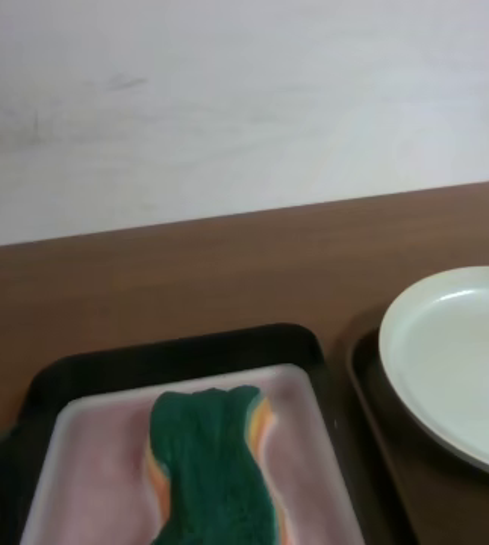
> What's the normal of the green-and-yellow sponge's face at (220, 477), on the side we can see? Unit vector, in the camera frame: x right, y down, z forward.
x=-0.07, y=-0.88, z=-0.48
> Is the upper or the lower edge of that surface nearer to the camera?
the lower edge
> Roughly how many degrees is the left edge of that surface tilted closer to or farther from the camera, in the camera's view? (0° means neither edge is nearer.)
8° farther from the camera
